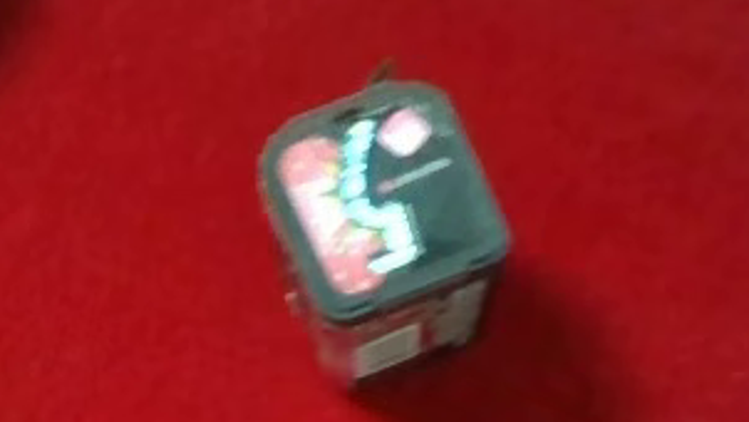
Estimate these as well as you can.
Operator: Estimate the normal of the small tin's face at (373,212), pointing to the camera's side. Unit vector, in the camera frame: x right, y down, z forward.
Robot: [0.00, -0.32, -0.95]
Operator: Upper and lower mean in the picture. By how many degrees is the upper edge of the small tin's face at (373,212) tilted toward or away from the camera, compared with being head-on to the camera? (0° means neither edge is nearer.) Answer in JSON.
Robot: {"direction": "away", "degrees": 18}
